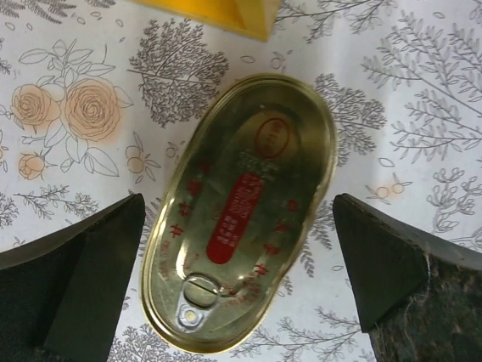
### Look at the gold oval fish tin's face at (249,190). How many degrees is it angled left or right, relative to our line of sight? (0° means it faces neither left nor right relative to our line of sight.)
4 deg left

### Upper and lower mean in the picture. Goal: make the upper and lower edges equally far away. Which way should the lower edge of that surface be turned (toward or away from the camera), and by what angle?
Turn it 6 deg toward the camera

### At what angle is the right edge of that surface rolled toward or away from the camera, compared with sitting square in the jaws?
5 deg toward the camera

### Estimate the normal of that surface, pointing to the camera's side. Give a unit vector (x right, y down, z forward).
(-0.09, 0.08, -0.99)

